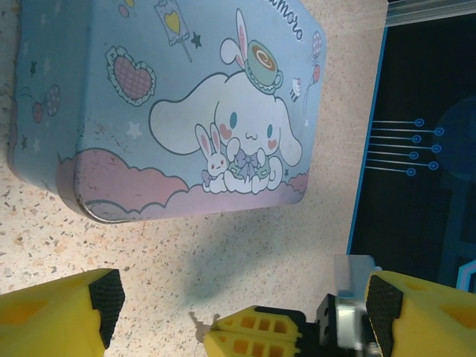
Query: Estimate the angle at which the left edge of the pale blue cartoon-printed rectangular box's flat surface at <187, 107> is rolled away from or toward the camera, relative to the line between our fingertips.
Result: 53° toward
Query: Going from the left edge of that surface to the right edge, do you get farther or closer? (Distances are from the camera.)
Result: farther
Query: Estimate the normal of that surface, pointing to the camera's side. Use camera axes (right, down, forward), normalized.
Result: (0.79, 0.14, -0.60)
